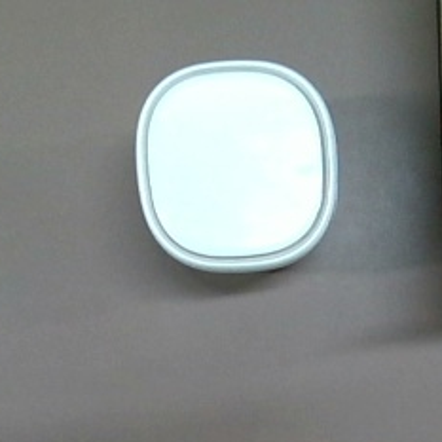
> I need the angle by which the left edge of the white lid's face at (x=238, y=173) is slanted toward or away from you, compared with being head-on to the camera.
Away by 3 degrees.
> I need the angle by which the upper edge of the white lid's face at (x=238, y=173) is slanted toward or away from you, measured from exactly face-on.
Away by 10 degrees.
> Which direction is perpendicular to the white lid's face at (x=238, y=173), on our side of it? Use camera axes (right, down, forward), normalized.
x=-0.07, y=-0.12, z=-0.99
